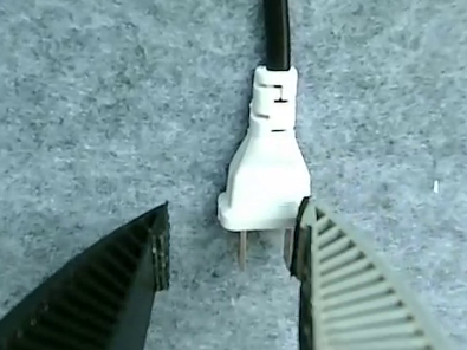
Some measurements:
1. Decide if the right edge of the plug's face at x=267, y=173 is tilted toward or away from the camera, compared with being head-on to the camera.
away from the camera
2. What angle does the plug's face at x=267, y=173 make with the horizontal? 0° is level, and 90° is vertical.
6°
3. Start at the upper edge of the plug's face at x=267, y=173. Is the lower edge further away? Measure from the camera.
yes
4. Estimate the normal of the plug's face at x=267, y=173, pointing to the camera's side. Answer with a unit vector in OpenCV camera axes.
[0.12, 0.44, -0.89]
